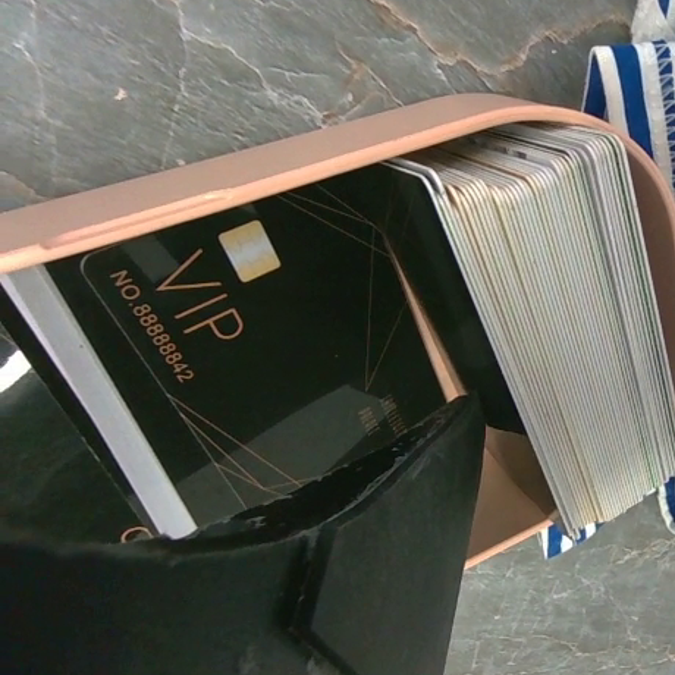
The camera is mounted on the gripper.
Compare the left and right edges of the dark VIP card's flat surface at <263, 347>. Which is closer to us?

Left.

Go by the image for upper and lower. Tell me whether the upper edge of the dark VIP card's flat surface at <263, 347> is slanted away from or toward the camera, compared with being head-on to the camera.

Toward.

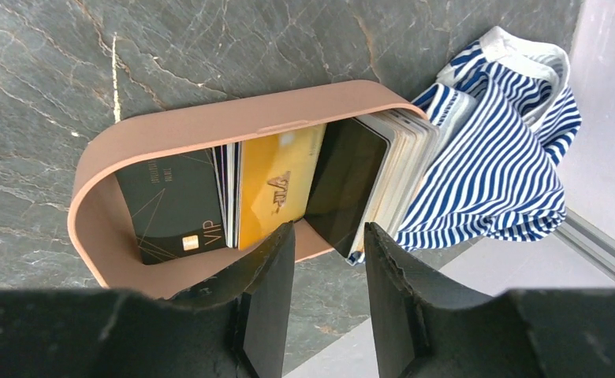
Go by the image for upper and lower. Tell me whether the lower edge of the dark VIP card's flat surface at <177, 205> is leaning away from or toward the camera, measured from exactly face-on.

Away.

